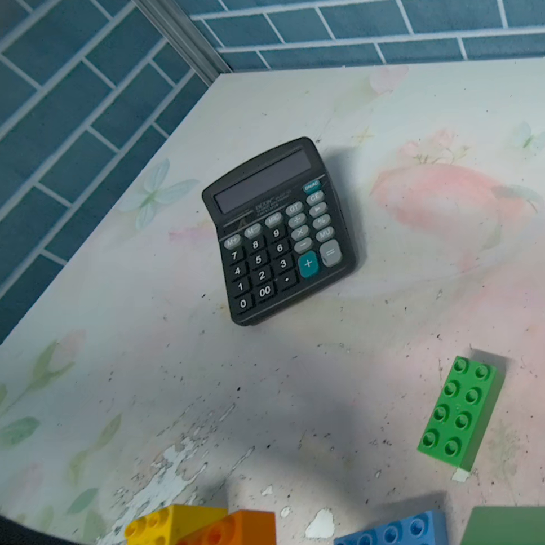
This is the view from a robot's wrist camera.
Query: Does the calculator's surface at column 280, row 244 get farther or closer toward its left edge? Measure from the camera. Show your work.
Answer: Normal (right, down, forward): (-0.63, -0.44, -0.64)
Result: farther
